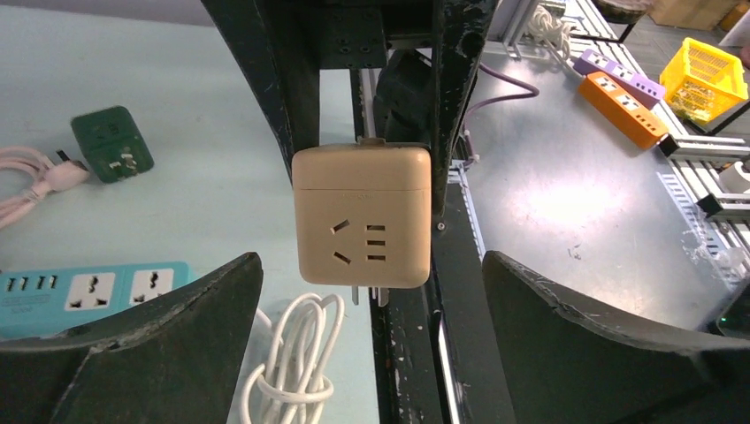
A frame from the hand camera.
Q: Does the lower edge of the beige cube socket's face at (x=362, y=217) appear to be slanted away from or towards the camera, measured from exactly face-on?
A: away from the camera
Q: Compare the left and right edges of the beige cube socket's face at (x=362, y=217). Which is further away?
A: the left edge
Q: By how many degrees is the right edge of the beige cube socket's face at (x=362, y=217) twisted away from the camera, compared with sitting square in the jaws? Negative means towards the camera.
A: -7
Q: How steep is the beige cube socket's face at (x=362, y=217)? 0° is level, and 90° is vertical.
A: 50 deg
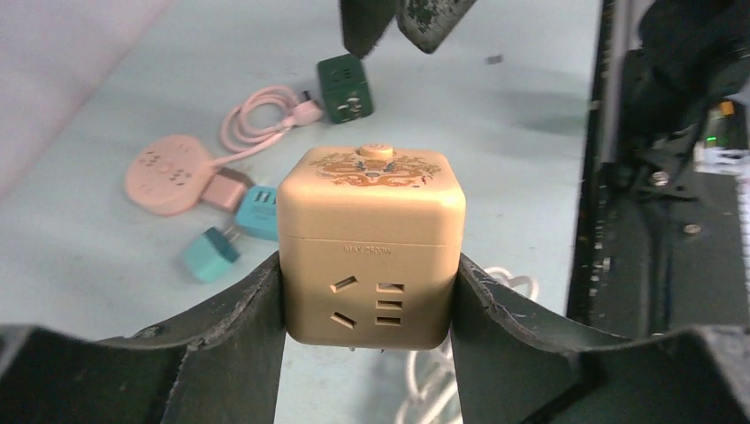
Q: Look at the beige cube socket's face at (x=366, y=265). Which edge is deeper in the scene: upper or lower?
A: the lower edge
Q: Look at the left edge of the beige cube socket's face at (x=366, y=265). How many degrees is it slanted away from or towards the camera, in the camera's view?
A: 4 deg away from the camera
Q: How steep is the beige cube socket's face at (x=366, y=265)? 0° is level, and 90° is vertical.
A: 51 deg
